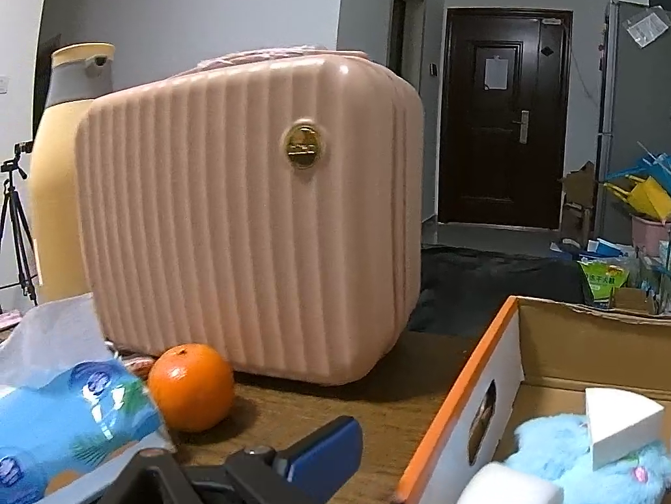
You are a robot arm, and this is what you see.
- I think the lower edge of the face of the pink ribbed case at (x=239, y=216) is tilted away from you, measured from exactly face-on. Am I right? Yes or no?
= Yes
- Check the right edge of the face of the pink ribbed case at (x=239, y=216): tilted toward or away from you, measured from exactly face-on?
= Toward
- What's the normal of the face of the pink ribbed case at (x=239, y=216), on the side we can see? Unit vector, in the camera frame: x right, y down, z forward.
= (-0.38, 0.24, -0.89)
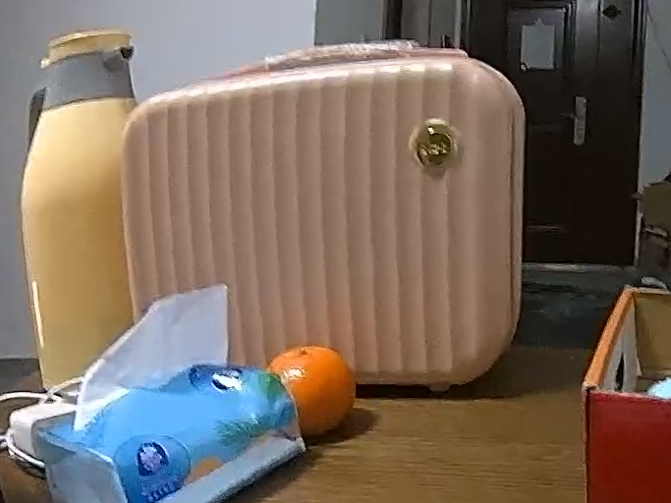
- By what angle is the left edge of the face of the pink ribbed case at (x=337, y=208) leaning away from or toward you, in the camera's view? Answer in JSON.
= {"direction": "away", "degrees": 19}
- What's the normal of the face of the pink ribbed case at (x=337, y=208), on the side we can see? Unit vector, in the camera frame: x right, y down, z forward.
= (-0.33, 0.17, -0.93)
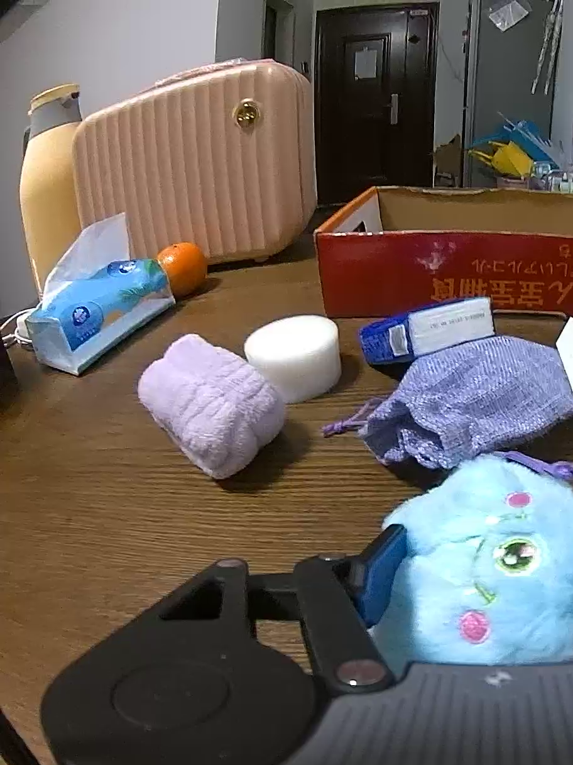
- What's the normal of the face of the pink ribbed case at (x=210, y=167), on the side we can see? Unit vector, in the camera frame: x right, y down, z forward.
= (-0.19, 0.53, -0.82)
